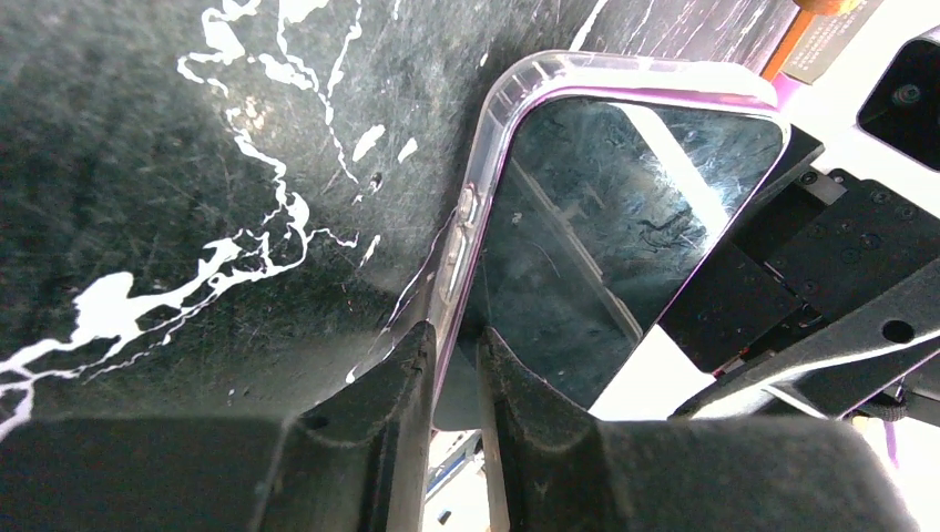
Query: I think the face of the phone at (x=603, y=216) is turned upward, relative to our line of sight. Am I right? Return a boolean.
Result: False
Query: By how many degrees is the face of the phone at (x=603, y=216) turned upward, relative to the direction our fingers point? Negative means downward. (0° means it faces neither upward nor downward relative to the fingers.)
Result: 4
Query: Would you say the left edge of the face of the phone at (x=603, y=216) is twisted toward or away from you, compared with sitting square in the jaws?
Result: Toward me.
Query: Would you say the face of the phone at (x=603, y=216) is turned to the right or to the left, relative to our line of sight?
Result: To the right.
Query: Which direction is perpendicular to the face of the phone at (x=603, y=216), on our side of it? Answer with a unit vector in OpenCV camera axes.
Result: (0.25, 0.69, -0.68)
